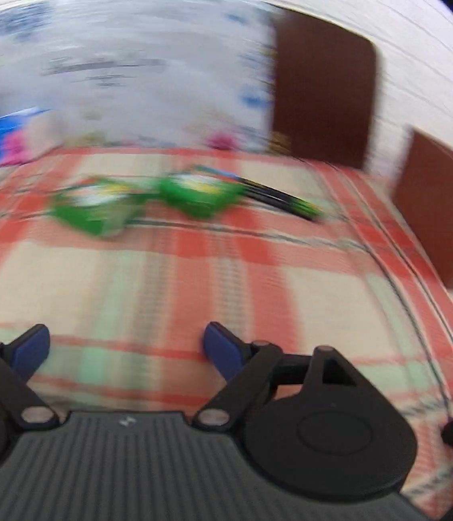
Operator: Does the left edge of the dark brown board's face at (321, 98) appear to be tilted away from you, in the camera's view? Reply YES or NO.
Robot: NO
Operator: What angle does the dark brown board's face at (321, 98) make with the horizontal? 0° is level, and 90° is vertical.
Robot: 86 degrees
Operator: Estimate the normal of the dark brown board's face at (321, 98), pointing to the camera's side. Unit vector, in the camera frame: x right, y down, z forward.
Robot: [0.12, 0.57, -0.81]
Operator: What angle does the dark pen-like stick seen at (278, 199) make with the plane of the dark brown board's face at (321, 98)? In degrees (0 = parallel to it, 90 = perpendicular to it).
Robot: 26 degrees
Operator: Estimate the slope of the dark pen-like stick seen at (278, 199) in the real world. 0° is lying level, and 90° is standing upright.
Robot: 3 degrees
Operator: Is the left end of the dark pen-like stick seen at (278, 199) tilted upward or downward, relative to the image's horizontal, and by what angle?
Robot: up by 21 degrees
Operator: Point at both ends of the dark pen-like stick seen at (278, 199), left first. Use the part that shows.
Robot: (236, 184) and (319, 216)
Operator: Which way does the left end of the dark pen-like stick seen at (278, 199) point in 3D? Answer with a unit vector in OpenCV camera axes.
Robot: [-0.92, -0.38, 0.13]
